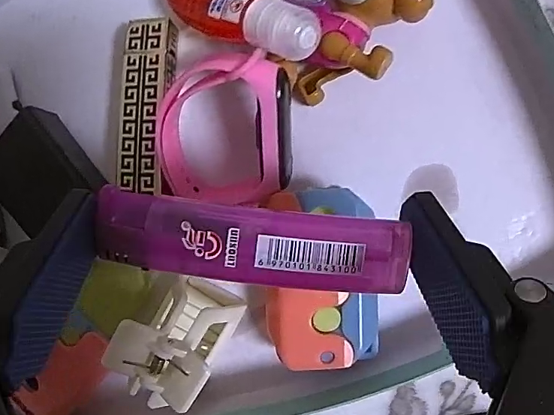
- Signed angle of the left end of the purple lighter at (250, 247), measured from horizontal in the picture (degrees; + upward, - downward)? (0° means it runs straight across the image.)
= 7
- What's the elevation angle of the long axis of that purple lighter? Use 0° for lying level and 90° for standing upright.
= 3°
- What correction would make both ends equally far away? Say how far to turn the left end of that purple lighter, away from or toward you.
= Turn it 6° toward me
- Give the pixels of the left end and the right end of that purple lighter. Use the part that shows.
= (92, 222) and (410, 259)
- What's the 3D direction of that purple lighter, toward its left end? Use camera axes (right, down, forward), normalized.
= [-0.99, -0.10, 0.05]
